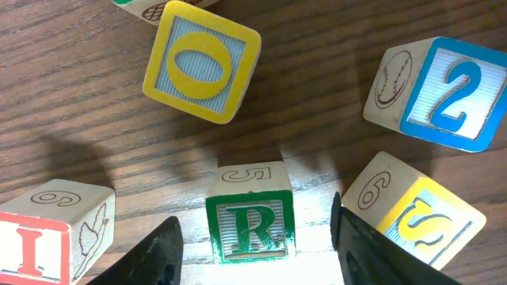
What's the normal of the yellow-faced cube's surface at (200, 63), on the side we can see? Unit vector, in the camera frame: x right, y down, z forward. [0.00, 0.26, -0.97]
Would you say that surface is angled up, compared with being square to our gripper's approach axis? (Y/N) Y
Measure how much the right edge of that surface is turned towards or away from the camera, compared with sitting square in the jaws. 0°
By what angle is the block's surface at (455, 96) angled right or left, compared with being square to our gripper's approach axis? left by 3°
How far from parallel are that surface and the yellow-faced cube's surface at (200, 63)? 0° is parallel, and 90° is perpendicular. 3°
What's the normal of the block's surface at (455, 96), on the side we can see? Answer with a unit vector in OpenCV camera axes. [-0.04, 0.23, -0.97]
